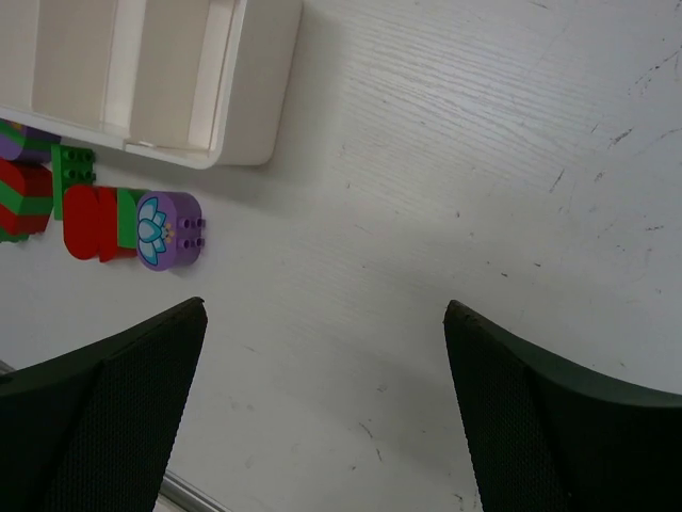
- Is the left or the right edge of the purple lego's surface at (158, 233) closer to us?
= right
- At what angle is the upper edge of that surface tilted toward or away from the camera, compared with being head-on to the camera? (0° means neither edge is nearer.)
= 5 degrees toward
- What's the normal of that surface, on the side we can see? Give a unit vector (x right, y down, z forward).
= (-0.27, 0.11, -0.96)
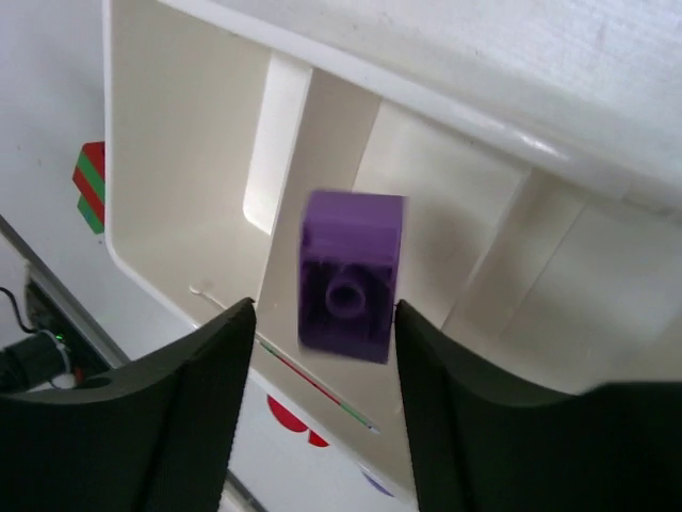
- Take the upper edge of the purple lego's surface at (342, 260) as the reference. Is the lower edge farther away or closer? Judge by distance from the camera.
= farther away
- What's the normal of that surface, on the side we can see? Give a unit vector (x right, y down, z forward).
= (-0.25, 0.33, -0.91)
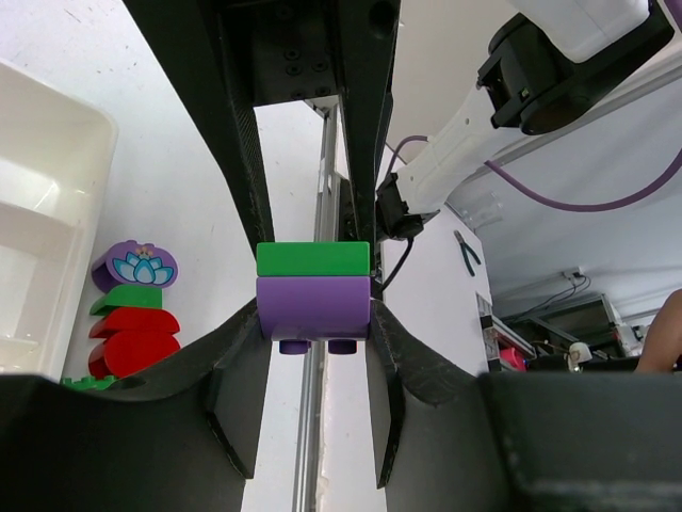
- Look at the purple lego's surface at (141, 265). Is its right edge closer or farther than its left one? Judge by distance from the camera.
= farther
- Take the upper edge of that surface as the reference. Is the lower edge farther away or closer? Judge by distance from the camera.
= closer
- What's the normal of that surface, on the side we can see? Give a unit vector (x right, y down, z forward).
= (0.74, -0.36, -0.57)
